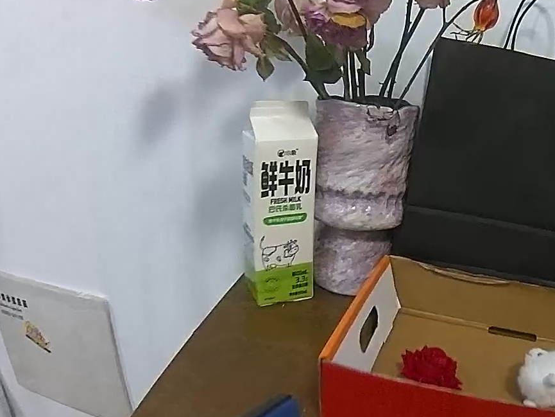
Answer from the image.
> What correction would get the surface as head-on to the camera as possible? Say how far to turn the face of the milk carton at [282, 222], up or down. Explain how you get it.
Normal (right, down, forward): x=0.27, y=0.29, z=-0.92
Result: turn it 19° up
